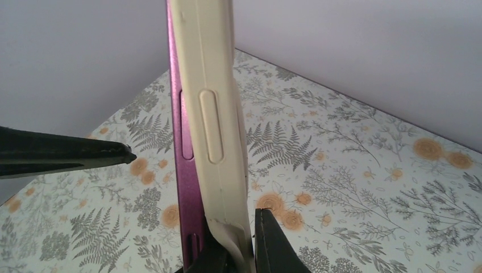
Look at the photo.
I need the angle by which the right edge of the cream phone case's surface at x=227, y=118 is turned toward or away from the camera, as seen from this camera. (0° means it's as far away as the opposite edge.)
8 degrees away.

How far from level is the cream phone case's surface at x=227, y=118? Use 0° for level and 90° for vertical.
58 degrees.

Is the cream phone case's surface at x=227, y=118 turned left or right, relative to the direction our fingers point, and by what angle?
13 degrees right.

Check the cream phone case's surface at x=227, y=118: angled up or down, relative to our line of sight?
Down.

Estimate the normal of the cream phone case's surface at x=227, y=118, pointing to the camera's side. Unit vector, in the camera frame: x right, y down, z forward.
[0.19, 0.30, -0.93]

